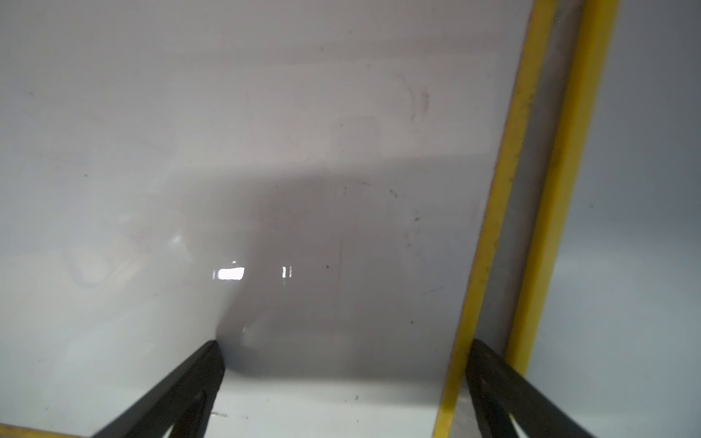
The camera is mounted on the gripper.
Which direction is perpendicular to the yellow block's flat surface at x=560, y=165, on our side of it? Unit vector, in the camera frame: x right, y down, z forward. [-0.05, 0.27, -0.96]
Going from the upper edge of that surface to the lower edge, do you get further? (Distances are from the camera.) Yes
